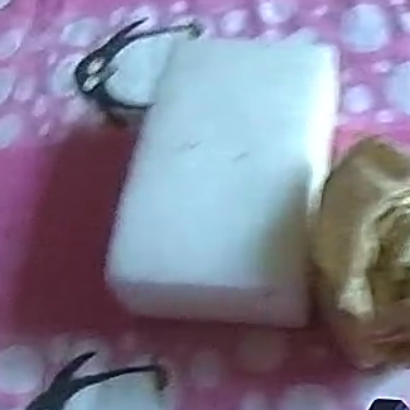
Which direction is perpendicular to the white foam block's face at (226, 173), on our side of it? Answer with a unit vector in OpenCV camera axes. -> x=-0.20, y=-0.51, z=-0.84
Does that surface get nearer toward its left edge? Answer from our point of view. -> No.
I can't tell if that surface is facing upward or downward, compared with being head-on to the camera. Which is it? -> Up.
